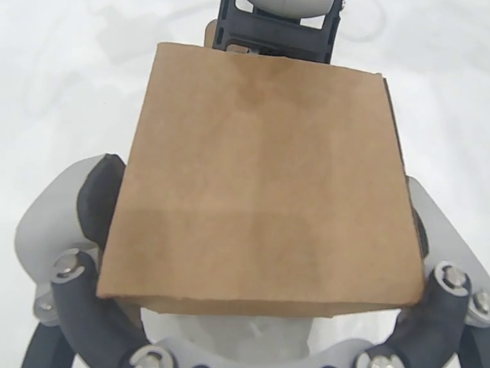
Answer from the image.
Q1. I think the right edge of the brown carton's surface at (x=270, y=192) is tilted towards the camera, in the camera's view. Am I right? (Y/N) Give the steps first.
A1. Normal (right, down, forward): x=0.09, y=-0.37, z=-0.92
Result: N

